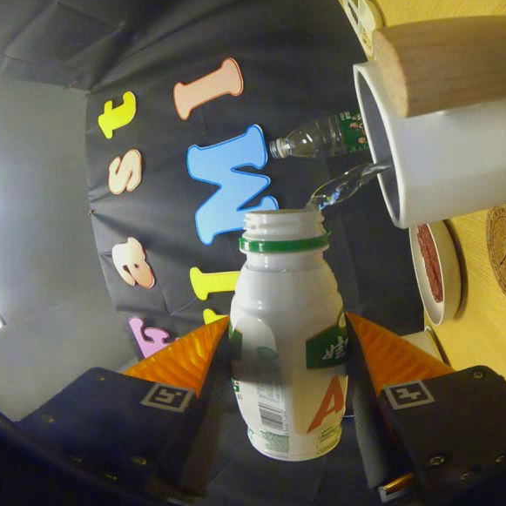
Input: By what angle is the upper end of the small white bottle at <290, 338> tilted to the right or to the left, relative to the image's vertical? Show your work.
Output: Ends: upper <284, 210>; lower <298, 460>
Result: 3° left.
